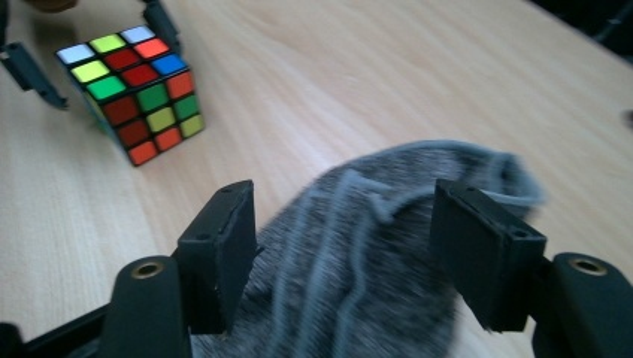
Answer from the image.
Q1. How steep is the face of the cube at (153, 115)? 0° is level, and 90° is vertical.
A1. 89 degrees.

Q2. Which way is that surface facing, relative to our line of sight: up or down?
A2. Down.

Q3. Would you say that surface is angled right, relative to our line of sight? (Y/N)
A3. Y

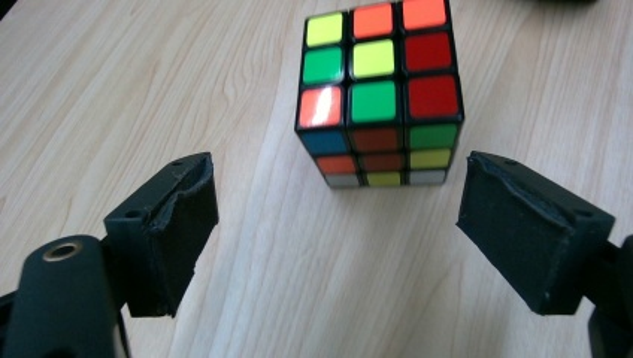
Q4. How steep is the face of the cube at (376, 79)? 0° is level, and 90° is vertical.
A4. 2 degrees.

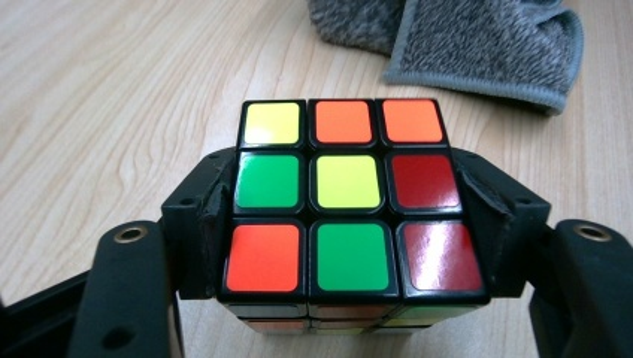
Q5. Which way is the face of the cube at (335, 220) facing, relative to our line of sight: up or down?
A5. Up.

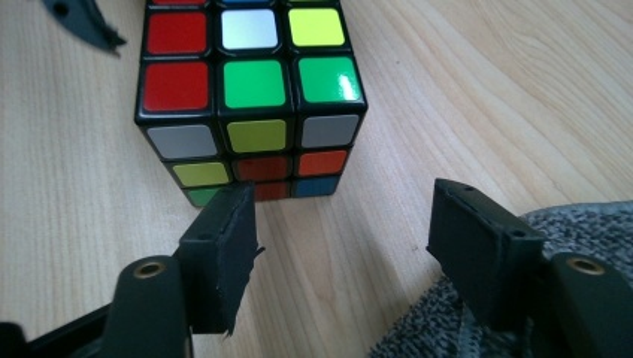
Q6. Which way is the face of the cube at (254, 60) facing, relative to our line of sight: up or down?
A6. Up.

